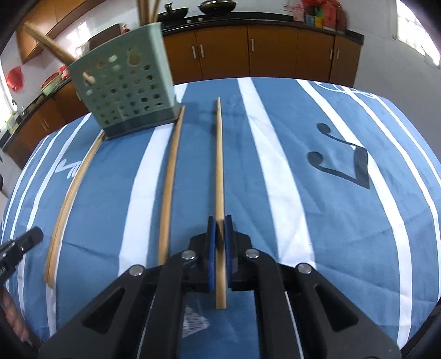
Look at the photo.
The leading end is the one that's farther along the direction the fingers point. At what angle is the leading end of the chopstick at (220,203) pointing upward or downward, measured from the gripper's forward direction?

39° up

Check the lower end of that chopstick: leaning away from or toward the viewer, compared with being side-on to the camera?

toward

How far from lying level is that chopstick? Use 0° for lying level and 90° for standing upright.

0°

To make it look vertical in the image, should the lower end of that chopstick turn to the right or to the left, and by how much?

turn it 1° left

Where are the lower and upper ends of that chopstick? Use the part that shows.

(221,308) and (218,97)

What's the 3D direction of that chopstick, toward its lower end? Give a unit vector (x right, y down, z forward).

[0.01, 0.81, -0.59]

